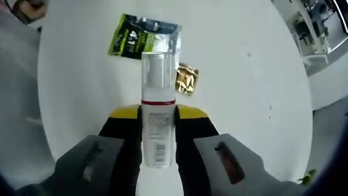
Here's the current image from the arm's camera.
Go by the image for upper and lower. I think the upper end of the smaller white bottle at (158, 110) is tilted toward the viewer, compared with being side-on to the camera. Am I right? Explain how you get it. Ends: upper (157, 52); lower (159, 167)
Axis, lower to upper (right, down, forward): x=0.01, y=-0.95, z=-0.31
Result: Yes.
